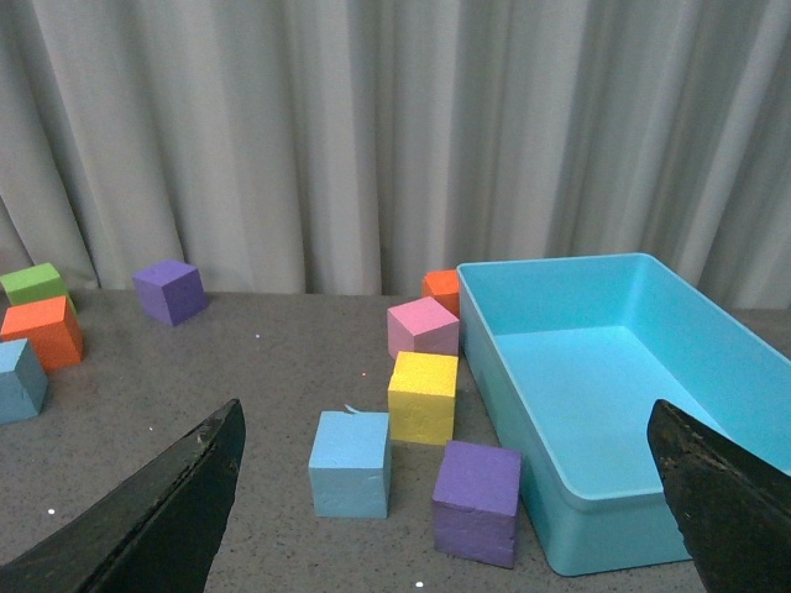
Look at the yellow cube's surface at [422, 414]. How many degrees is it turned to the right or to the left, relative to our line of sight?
11° left.
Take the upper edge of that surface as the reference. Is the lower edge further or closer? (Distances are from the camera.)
Further.
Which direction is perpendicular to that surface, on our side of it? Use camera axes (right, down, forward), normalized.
[-0.18, 0.52, -0.83]
